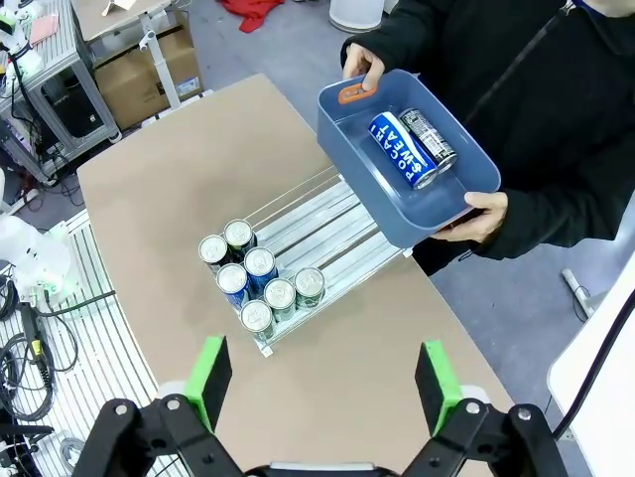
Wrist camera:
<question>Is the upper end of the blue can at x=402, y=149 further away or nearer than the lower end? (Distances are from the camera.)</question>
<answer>further away</answer>
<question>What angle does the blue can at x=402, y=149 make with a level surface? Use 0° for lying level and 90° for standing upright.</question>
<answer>1°</answer>
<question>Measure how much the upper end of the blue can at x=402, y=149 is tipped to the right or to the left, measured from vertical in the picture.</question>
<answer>38° left</answer>
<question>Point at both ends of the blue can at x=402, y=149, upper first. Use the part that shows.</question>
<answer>x=375, y=116 and x=428, y=183</answer>
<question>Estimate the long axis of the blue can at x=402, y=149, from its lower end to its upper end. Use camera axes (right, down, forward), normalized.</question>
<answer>[-0.50, -0.82, 0.29]</answer>
